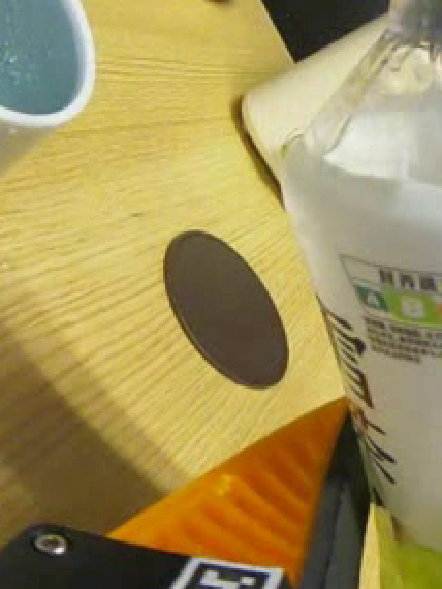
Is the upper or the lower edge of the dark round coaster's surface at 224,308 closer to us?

Lower

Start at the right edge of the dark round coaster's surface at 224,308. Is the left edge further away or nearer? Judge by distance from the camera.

Nearer

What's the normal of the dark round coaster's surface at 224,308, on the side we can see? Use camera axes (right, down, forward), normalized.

x=0.74, y=-0.40, z=-0.54

